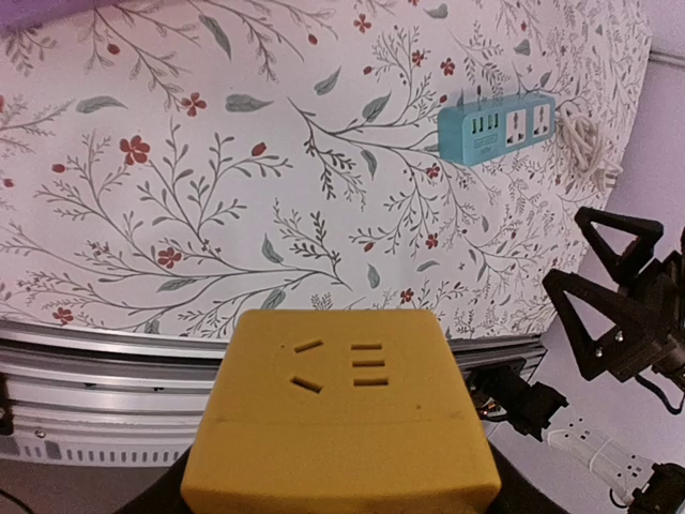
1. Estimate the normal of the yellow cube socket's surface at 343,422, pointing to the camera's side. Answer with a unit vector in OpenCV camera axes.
(0.05, -0.90, -0.43)
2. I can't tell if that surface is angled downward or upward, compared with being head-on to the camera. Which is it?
Upward.
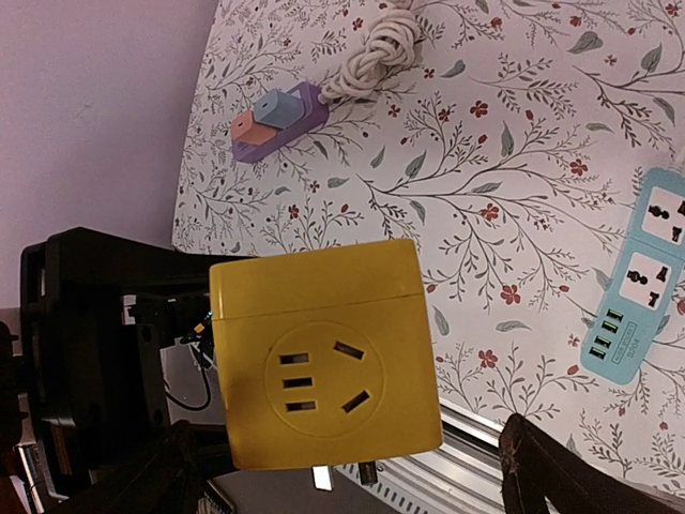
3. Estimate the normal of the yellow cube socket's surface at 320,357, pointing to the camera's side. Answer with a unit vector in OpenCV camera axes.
(-0.03, -0.16, -0.99)
